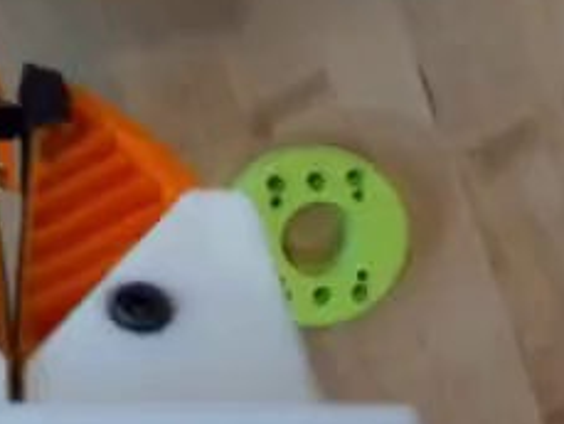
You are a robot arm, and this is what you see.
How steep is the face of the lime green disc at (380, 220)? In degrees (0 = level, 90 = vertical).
1°
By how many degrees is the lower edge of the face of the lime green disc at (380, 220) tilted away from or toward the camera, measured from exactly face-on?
away from the camera by 14°
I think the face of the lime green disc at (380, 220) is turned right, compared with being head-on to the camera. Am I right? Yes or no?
yes
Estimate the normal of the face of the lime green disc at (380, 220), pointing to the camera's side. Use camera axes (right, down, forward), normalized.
[0.32, 0.21, -0.92]
